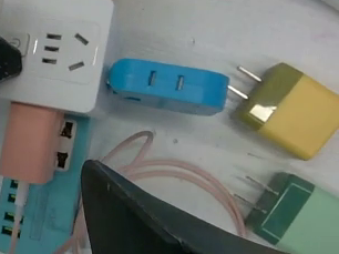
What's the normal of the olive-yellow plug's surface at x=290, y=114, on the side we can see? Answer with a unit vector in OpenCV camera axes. (0.11, 0.00, -0.99)
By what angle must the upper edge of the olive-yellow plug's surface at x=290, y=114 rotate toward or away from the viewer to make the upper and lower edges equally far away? turn it 1 degree toward the viewer
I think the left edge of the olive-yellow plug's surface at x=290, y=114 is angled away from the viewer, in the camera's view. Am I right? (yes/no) no
